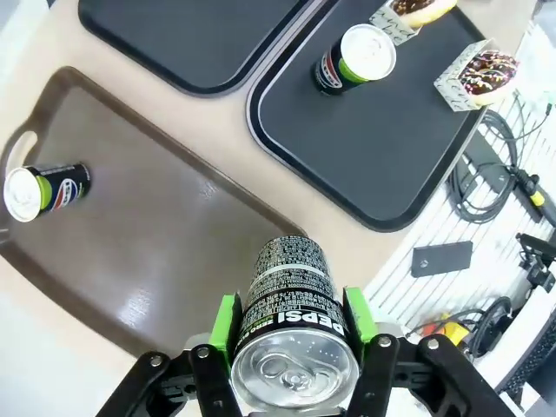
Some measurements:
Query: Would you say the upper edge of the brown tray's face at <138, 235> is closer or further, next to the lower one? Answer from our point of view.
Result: Closer.
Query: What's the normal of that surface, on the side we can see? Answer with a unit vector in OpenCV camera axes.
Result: [0.12, 0.22, -0.97]
